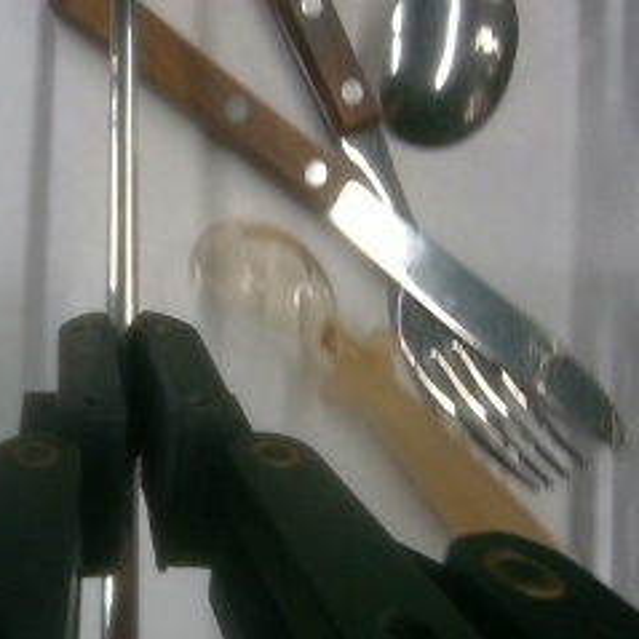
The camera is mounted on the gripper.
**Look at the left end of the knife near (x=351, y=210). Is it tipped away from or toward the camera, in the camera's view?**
Toward the camera

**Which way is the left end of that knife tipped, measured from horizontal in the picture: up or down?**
Up

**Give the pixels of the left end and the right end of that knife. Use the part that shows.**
(x=125, y=28) and (x=634, y=438)

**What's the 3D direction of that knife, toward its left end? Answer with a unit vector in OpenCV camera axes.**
[-0.71, -0.62, -0.33]

